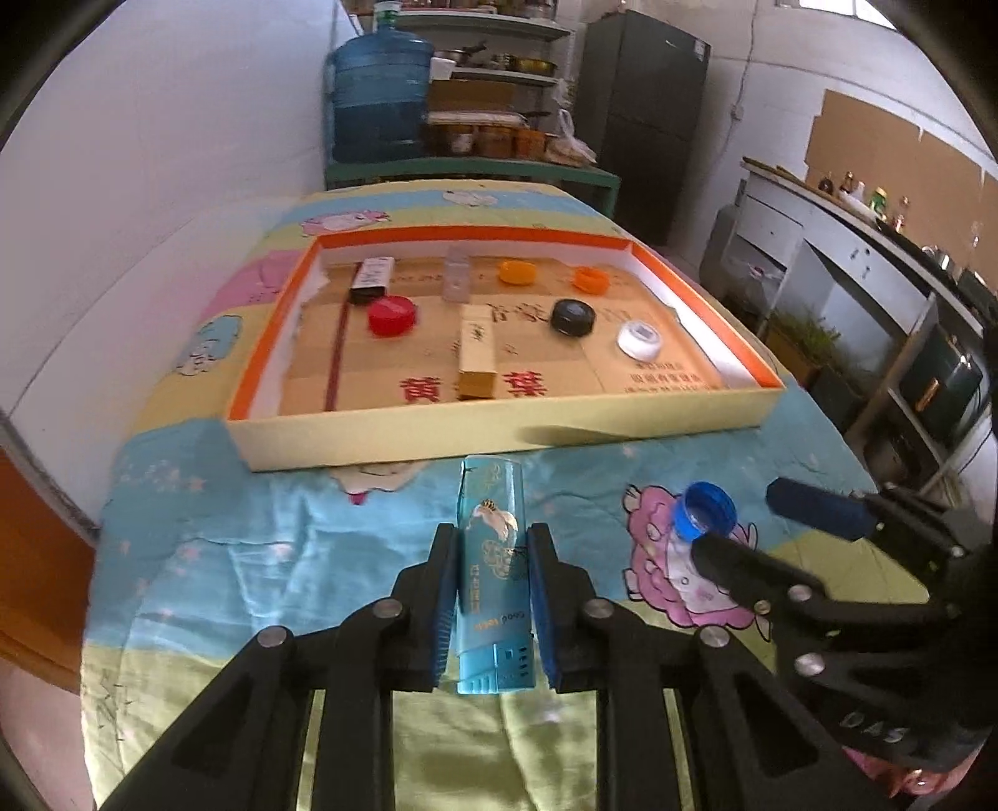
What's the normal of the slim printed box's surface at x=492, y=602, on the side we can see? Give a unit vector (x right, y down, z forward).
[0.04, -0.65, -0.76]

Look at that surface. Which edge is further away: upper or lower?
Upper

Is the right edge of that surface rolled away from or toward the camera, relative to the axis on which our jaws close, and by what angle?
Away by 1 degree

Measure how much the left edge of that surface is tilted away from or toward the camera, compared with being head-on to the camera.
Toward by 2 degrees

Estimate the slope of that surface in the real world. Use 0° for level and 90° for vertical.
6 degrees

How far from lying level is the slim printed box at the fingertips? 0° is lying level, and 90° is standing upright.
5 degrees

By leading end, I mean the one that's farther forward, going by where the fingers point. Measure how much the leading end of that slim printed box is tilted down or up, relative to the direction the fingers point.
Up by 39 degrees

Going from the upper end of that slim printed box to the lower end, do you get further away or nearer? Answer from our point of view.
Nearer

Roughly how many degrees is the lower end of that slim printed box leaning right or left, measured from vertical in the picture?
Right by 2 degrees

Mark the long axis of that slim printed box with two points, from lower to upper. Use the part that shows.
x=496, y=694 and x=488, y=456

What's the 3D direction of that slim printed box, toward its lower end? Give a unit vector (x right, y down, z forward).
[0.04, 0.76, -0.64]

